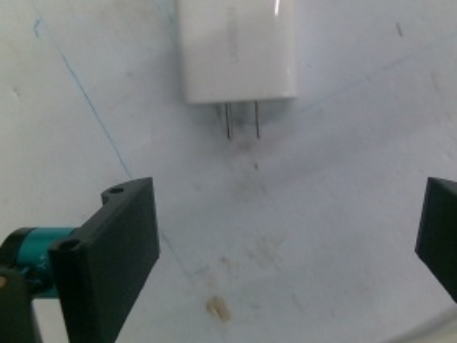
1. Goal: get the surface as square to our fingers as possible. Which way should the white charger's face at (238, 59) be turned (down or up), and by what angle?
turn it 1 degree up
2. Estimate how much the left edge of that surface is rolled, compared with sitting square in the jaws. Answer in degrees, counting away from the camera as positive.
2
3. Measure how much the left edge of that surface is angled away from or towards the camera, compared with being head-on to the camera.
5 degrees away from the camera
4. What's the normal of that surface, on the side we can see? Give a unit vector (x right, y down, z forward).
(-0.11, 0.25, -0.96)
